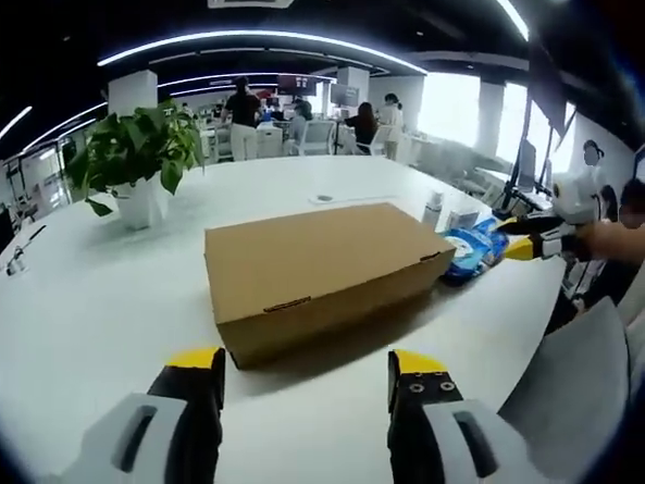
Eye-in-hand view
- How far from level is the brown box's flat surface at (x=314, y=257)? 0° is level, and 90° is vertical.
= 1 deg
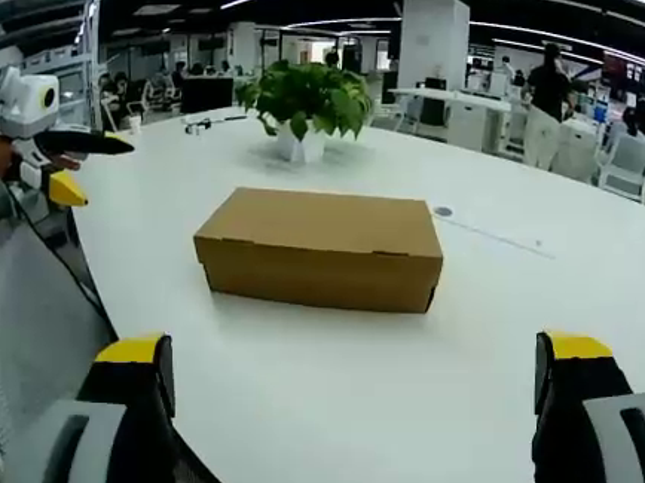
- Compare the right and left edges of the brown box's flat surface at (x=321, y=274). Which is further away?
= left
